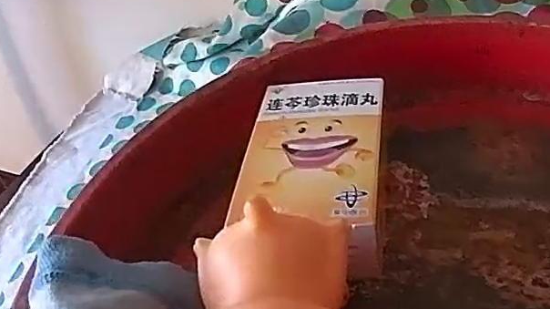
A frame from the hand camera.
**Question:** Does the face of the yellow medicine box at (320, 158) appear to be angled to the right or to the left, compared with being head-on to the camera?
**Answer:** Left.

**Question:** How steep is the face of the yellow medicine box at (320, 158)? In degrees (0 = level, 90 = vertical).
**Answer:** 1 degree.

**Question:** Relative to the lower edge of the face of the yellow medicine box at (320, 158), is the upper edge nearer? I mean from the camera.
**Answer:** No.

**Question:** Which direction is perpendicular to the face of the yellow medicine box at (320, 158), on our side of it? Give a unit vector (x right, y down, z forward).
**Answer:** x=-0.20, y=-0.76, z=-0.62

